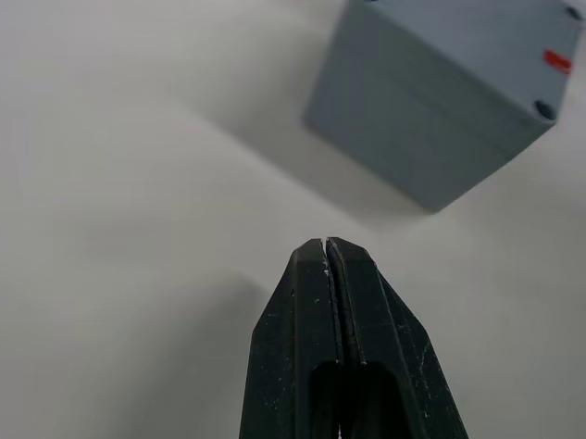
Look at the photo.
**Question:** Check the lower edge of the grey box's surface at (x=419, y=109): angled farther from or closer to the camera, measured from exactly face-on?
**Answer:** Farther from the camera.

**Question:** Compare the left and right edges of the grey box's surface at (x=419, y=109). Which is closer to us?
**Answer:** The right edge.

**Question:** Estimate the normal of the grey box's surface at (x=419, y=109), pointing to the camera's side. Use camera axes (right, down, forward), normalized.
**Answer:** (-0.47, 0.71, -0.53)

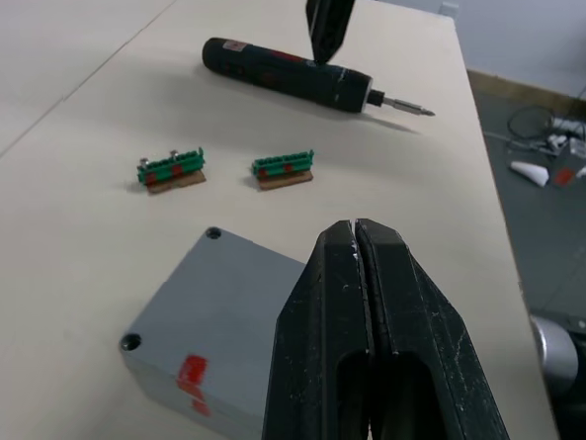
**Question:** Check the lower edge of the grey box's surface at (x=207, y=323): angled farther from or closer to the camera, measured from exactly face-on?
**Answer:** Closer to the camera.

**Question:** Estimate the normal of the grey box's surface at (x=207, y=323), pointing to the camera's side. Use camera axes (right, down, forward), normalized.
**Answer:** (0.12, -0.66, -0.74)

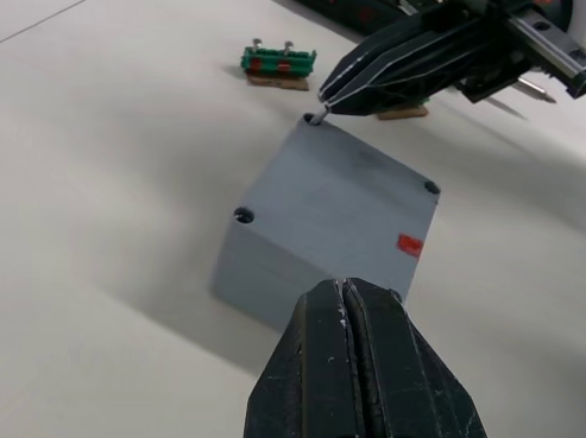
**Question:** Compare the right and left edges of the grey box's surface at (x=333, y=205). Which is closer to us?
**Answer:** The left edge.

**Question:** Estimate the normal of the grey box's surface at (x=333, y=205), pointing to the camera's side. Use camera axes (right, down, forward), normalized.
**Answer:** (0.29, -0.57, -0.77)

